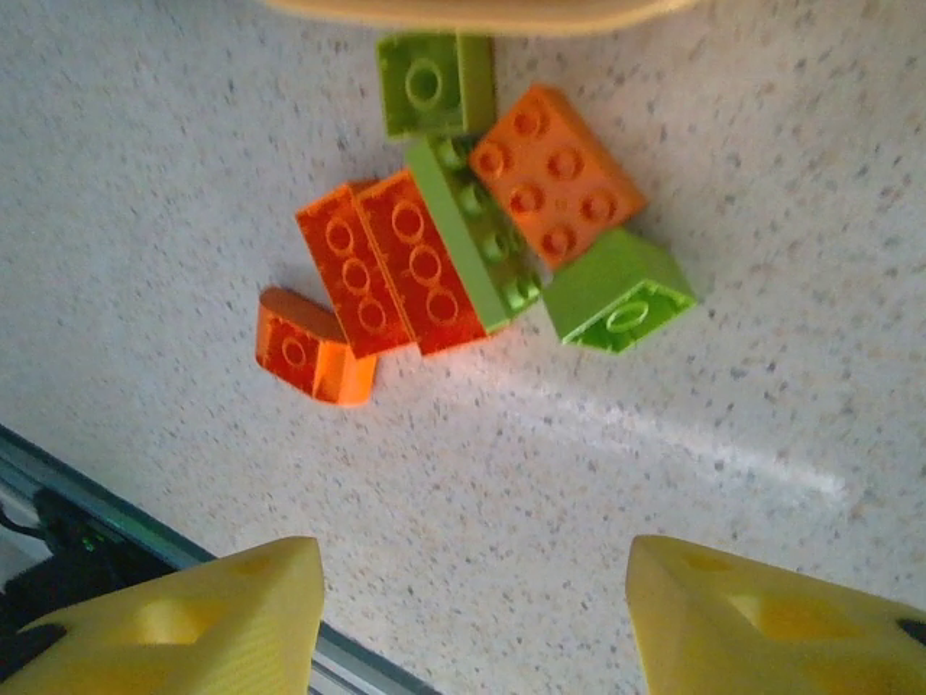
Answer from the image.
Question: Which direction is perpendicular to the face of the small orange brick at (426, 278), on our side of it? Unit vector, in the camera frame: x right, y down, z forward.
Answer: (-0.48, 0.28, -0.83)

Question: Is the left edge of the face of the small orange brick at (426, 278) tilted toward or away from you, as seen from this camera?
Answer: away from me

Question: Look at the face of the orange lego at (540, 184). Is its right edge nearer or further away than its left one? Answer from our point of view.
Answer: nearer

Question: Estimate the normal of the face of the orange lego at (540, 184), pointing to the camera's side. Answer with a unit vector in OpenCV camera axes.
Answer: (-0.43, 0.27, -0.86)

